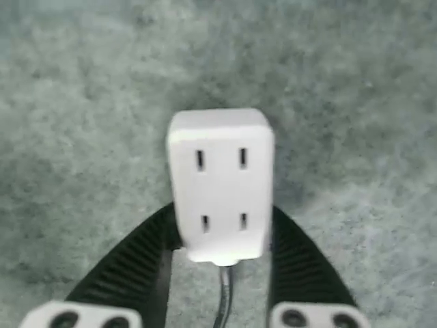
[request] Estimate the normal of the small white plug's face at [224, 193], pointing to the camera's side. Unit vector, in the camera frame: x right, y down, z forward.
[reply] (0.00, 0.51, -0.86)
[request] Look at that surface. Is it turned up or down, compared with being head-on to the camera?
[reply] down
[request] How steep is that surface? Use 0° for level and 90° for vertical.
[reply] 1 degree
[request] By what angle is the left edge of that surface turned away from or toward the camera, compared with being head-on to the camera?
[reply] toward by 1 degree
